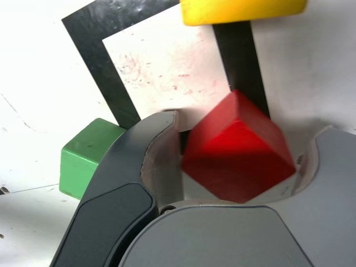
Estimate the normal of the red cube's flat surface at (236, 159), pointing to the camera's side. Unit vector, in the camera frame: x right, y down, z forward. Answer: x=-0.22, y=0.56, z=-0.80
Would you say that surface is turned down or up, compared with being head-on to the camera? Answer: Down
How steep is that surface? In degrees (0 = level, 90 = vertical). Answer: 5°
